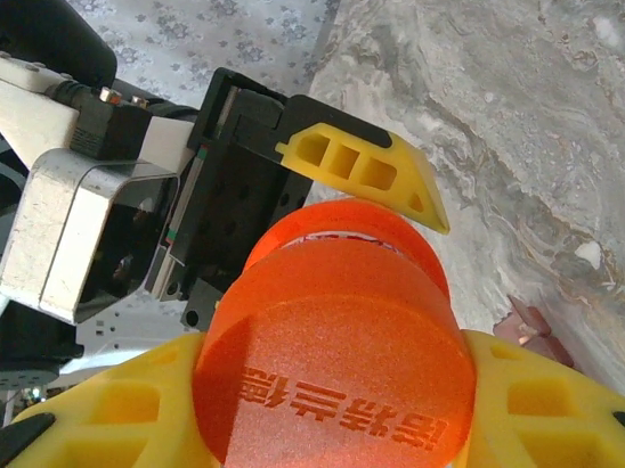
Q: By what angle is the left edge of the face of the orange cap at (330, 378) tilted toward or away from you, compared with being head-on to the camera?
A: 1° away
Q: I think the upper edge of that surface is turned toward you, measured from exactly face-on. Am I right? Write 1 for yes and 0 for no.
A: 1
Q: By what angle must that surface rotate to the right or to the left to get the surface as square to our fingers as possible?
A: turn it 1° right
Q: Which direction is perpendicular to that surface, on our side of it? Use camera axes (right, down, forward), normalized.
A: (-0.04, 0.37, -0.93)
